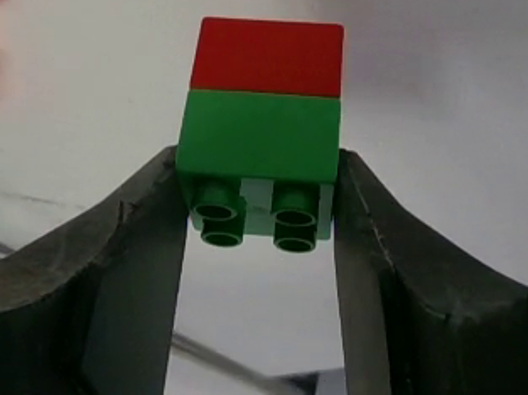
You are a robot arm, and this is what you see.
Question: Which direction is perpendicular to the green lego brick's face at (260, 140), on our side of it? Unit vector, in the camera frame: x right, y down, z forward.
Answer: (-0.05, -0.38, -0.92)

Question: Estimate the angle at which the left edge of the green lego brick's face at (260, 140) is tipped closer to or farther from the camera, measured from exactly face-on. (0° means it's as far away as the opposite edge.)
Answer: 3° farther

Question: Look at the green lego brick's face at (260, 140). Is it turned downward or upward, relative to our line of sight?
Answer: up

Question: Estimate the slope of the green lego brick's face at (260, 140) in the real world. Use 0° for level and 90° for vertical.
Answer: 81°

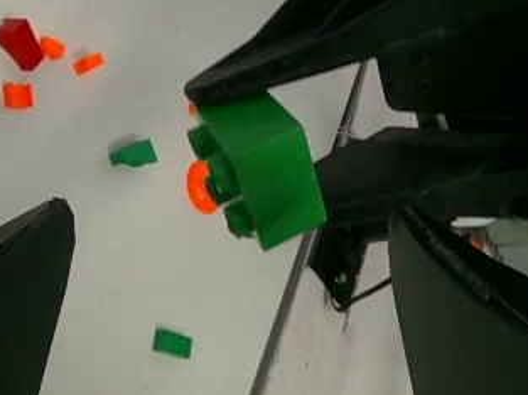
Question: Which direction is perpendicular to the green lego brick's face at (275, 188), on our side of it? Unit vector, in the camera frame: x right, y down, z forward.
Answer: (0.28, 0.62, -0.73)

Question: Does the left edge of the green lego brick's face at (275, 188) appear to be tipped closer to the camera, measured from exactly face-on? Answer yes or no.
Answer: yes

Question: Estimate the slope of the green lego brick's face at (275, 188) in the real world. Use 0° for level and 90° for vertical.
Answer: 57°

